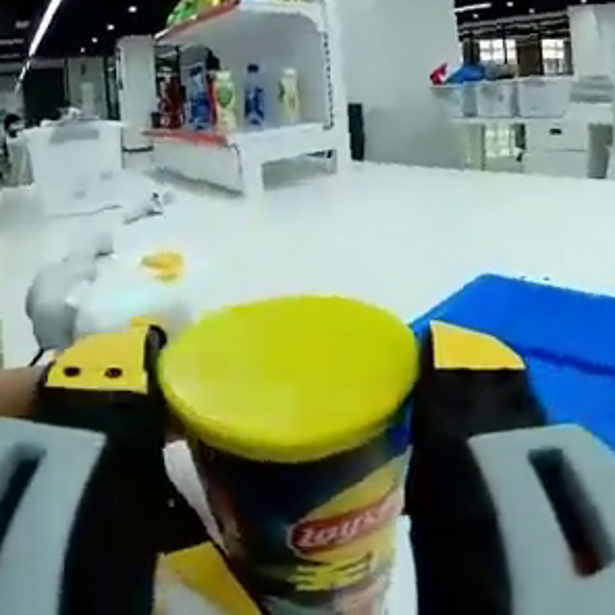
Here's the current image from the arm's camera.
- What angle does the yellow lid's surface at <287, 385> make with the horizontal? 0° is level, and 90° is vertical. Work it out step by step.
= Normal (right, down, forward): [-0.01, -0.83, -0.56]
Up: [-0.08, -0.88, -0.48]
Result: 7 degrees
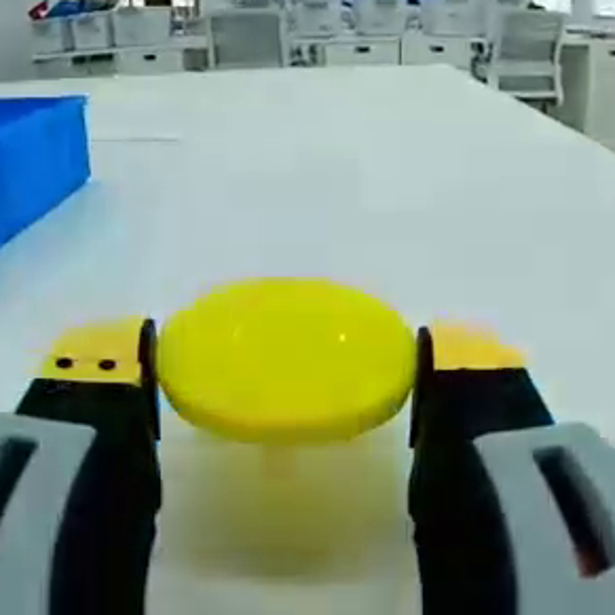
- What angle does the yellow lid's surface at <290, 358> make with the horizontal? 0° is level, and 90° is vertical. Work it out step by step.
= Normal (right, down, forward): [0.03, -0.73, -0.68]
Up: [-0.02, -0.79, -0.61]
Result: 6 degrees
